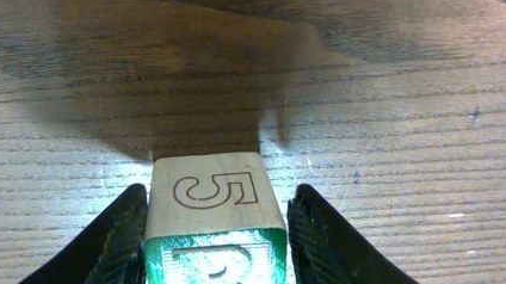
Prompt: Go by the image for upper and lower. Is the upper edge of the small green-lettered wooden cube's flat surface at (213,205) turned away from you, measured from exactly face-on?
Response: Yes

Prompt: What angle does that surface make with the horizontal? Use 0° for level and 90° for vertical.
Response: 84 deg

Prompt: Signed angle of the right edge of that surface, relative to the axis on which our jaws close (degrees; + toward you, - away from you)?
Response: 5

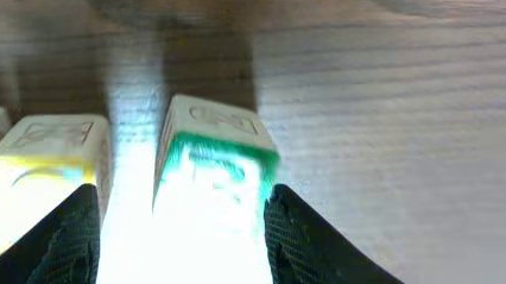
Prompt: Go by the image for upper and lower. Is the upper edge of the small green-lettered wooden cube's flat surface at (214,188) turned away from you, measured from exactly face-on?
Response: No

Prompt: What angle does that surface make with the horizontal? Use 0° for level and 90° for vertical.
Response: 4 deg

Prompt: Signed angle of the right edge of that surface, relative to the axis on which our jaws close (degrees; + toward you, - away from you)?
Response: 0

